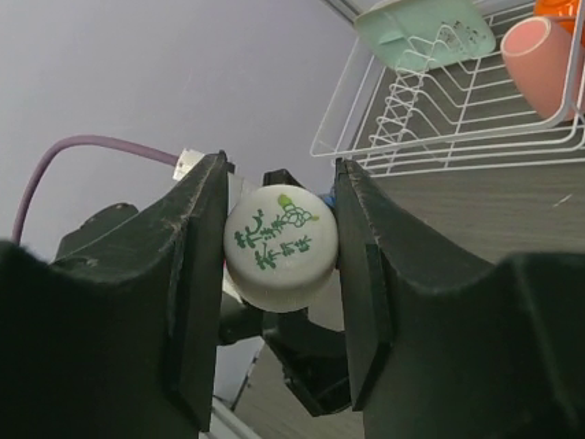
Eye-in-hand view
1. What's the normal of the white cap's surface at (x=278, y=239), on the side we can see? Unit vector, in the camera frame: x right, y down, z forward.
x=0.07, y=-0.51, z=-0.86
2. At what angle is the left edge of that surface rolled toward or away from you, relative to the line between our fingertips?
toward by 4 degrees
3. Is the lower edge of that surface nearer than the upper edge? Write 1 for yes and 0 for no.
1
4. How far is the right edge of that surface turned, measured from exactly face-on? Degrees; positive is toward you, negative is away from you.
-3
